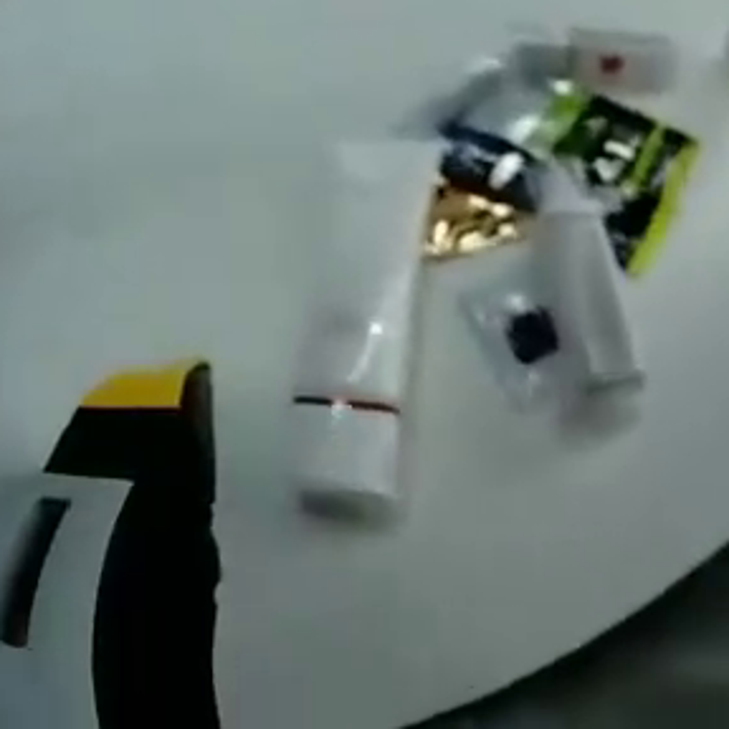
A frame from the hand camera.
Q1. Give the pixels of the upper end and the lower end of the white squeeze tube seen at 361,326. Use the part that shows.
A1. 394,135 and 338,515

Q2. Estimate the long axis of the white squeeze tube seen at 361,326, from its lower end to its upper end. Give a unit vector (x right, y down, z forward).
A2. x=0.13, y=-0.89, z=0.44

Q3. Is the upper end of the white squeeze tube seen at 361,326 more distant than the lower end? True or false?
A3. true

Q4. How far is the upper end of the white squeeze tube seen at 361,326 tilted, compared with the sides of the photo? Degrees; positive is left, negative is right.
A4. -8

